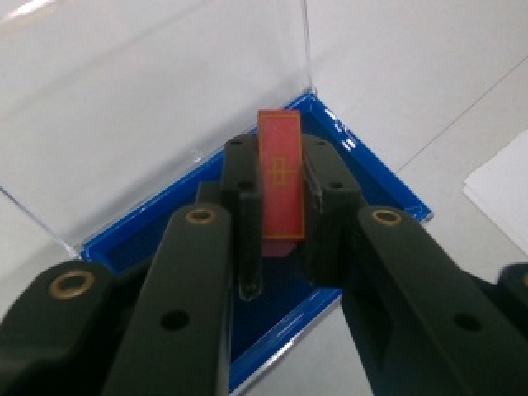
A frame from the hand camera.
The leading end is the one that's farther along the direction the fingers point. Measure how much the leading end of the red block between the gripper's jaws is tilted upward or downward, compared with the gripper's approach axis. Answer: up by 64 deg
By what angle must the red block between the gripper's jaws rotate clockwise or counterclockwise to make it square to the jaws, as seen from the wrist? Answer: turn it CW by 2 deg
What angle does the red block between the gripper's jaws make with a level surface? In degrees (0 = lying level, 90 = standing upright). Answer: 12 deg
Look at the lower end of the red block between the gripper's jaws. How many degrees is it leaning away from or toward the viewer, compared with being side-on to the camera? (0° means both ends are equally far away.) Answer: toward by 13 deg
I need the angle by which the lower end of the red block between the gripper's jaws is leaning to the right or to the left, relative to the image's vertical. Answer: right by 3 deg
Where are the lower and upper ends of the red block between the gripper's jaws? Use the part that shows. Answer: 287,240 and 279,109
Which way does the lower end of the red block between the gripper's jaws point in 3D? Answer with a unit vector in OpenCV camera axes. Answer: [0.04, 0.99, -0.15]
